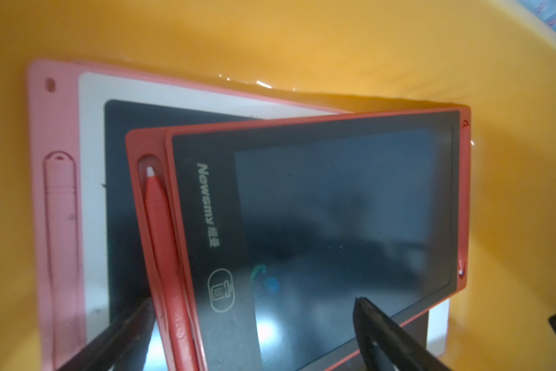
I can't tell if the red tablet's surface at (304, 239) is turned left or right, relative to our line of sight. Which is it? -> Right.
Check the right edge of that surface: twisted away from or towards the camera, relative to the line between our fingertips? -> Away from the camera.
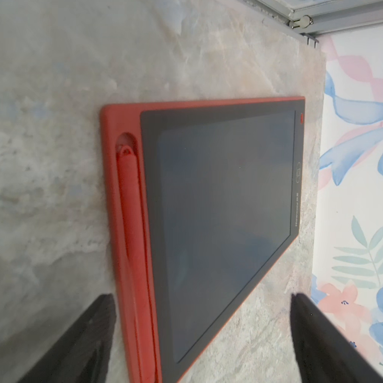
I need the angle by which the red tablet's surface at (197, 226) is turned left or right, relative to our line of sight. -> 53 degrees right.
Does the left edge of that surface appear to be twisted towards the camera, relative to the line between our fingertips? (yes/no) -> Yes.
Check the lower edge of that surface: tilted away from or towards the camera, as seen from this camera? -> Away from the camera.
